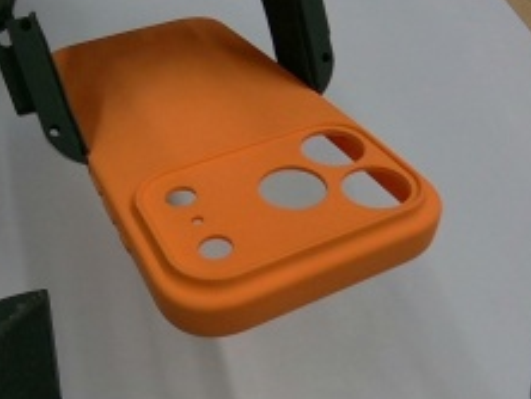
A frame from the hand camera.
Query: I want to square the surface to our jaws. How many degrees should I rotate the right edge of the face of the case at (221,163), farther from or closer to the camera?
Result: turn it 3° farther from the camera
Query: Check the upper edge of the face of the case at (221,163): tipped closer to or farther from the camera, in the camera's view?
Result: farther
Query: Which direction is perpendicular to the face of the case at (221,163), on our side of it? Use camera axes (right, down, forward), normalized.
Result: x=-0.03, y=-0.79, z=-0.62
